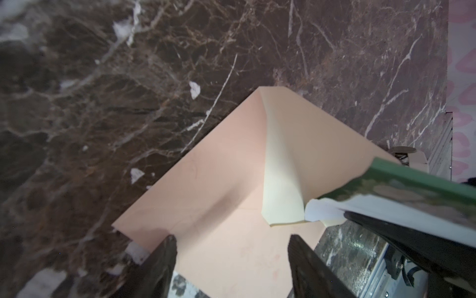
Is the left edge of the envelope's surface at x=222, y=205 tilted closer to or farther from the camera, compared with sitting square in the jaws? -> Closer to the camera
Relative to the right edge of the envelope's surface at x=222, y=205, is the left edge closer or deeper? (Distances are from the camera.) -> Closer
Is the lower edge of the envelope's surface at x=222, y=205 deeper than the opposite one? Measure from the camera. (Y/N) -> Y
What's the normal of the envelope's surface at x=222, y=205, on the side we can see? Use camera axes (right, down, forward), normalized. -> [0.52, 0.13, -0.85]
